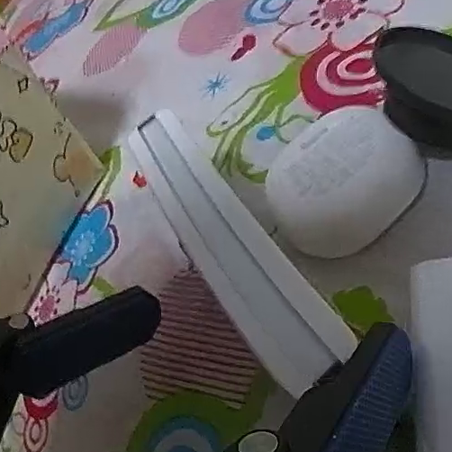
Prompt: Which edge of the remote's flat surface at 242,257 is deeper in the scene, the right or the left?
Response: The left edge

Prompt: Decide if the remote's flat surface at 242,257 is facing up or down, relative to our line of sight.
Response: Up

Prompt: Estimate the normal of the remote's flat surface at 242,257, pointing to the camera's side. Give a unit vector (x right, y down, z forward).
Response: (-0.47, -0.56, -0.68)

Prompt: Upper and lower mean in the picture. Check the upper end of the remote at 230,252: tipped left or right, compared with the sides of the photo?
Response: Left

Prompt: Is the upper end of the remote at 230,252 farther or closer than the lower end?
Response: Farther

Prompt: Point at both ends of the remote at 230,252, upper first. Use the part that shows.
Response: 146,119 and 328,375

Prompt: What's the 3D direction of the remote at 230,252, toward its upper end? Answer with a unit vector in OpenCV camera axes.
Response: (-0.42, -0.54, 0.73)

